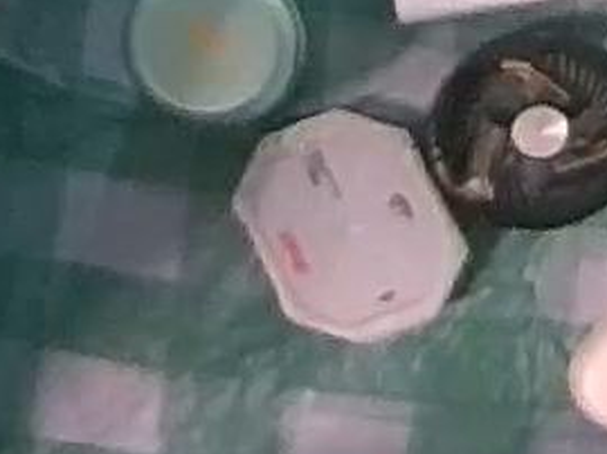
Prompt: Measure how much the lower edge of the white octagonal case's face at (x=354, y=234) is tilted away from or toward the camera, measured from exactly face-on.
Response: 7° away

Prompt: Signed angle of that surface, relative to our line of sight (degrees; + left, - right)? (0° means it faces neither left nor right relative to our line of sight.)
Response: 3

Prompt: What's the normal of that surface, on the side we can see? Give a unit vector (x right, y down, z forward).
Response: (-0.08, 0.11, -0.99)

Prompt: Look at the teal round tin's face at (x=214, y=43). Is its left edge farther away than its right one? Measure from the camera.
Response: Yes

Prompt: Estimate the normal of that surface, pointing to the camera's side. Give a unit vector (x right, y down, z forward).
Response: (-0.10, 0.06, -0.99)

